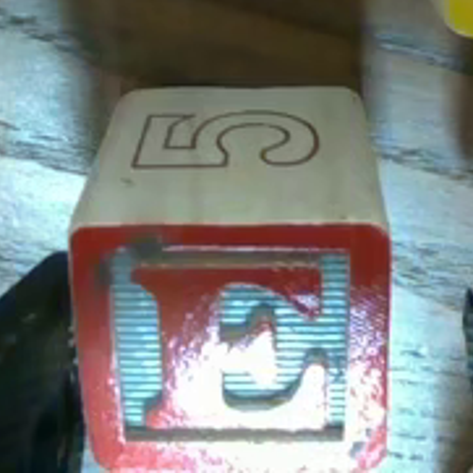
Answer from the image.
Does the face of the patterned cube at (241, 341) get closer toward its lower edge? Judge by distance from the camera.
no
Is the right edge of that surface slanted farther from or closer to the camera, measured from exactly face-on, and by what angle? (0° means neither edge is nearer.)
3 degrees closer
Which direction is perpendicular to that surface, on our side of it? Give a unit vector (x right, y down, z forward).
x=-0.05, y=0.54, z=-0.84
